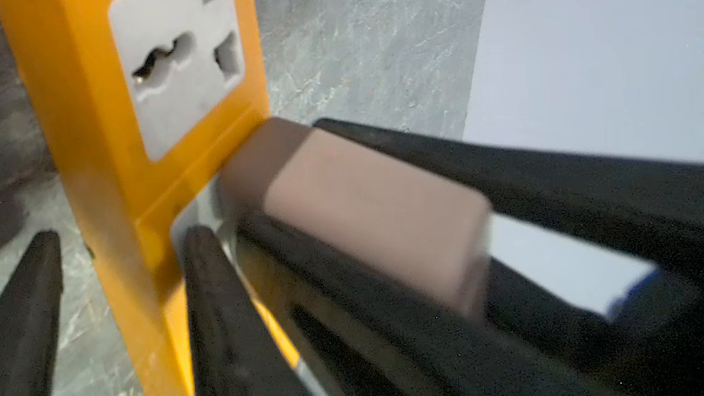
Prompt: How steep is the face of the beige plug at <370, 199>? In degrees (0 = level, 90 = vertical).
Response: 88 degrees

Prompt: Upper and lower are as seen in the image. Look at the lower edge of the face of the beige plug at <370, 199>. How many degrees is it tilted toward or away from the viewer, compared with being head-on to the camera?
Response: 42 degrees toward the viewer

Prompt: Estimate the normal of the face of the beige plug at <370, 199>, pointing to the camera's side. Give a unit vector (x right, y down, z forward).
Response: [0.02, -0.66, -0.75]

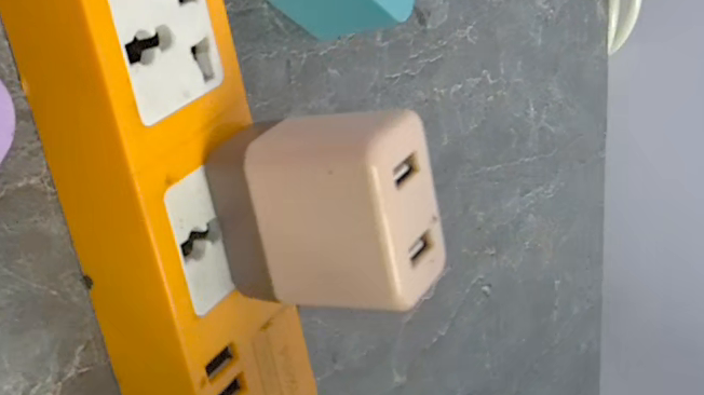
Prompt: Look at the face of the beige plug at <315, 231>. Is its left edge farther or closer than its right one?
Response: Farther

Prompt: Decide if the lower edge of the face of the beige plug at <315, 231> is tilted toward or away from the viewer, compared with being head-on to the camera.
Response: Away from the viewer

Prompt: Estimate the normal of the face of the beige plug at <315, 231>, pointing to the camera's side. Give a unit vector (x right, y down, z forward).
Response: [-0.40, 0.40, -0.83]

